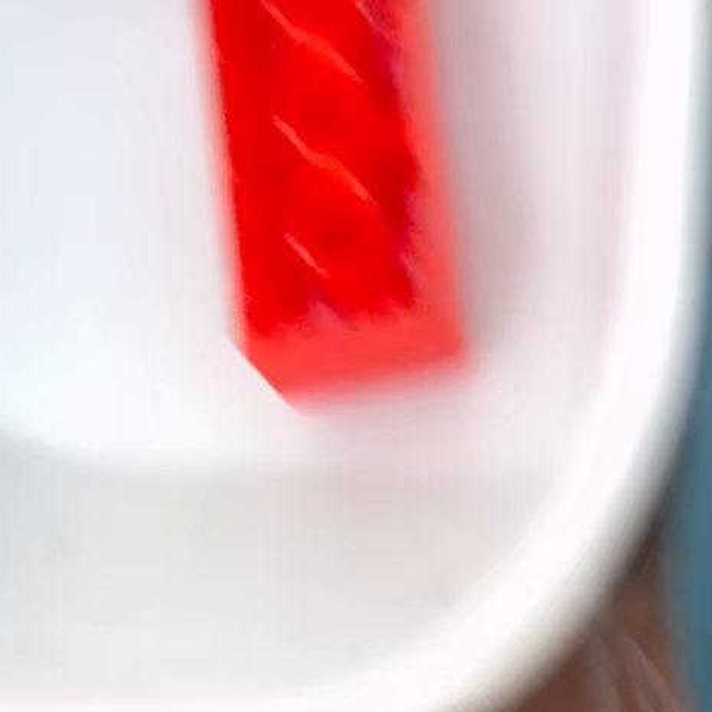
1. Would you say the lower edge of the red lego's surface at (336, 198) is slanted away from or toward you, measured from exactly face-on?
Toward
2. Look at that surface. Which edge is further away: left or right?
Left
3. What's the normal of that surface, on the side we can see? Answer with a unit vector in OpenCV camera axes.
(-0.23, -0.41, -0.88)
